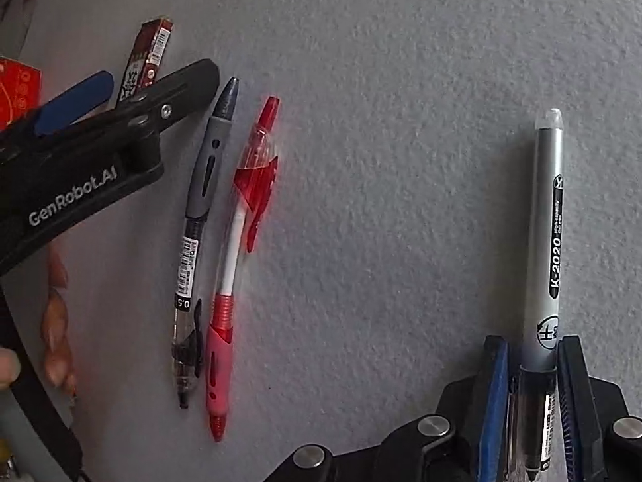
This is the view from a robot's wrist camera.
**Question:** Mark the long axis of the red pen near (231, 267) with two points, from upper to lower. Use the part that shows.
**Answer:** (281, 99) and (215, 441)

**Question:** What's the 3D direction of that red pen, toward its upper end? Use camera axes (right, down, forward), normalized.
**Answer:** [0.27, -0.96, -0.12]

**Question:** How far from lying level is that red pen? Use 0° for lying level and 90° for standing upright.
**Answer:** 2 deg.

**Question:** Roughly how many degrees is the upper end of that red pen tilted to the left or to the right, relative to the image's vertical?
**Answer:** To the right by 11 deg.

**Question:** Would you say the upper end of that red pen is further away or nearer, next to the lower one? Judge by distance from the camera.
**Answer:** Nearer.

